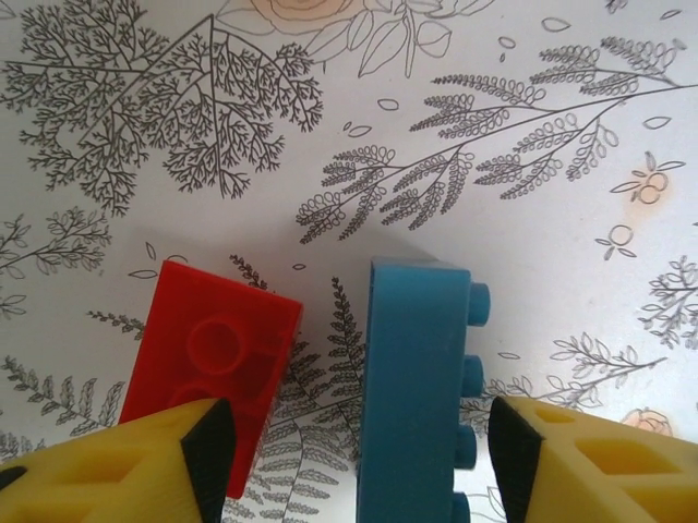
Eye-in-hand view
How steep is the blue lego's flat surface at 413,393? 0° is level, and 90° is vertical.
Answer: 2 deg
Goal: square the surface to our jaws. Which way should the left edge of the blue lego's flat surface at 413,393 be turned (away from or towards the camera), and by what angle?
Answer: turn it towards the camera by 1 deg
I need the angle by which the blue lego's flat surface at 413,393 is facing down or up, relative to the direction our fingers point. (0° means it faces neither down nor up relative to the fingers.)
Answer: up by 24 deg
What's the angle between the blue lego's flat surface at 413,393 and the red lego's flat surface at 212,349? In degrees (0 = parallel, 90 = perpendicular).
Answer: 5 deg
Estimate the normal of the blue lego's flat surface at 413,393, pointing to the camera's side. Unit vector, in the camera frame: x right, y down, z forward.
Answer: x=-0.04, y=0.03, z=-1.00
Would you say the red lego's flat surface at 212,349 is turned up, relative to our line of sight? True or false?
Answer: false
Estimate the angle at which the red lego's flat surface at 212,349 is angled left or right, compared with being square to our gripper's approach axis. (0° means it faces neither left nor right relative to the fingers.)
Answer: right by 2 deg
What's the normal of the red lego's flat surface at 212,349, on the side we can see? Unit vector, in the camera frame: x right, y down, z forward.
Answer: x=0.01, y=0.11, z=-0.99
